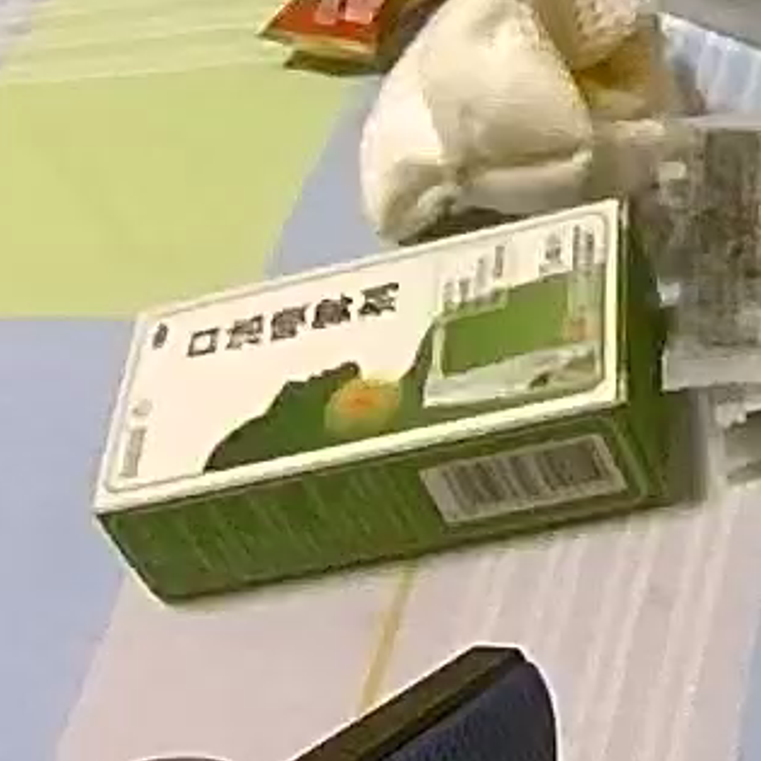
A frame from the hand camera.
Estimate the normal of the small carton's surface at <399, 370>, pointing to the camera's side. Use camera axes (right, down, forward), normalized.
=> [-0.40, -0.64, -0.66]
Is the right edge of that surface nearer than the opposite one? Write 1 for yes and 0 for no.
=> 1
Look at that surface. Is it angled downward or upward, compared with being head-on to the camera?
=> up
